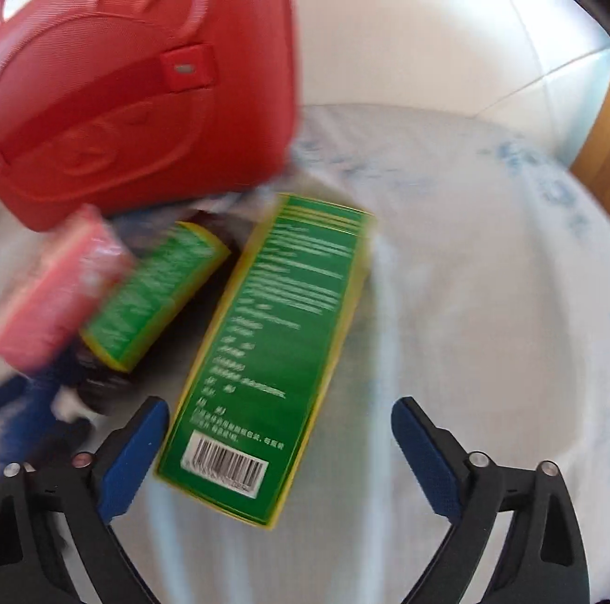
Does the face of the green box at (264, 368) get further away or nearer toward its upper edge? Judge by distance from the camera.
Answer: Further away
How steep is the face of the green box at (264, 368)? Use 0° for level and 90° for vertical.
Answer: 2 deg
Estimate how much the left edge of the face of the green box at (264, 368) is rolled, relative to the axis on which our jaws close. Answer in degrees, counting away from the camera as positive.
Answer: 3
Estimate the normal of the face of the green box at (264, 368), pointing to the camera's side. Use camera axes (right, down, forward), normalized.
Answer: (0.02, -0.43, -0.90)
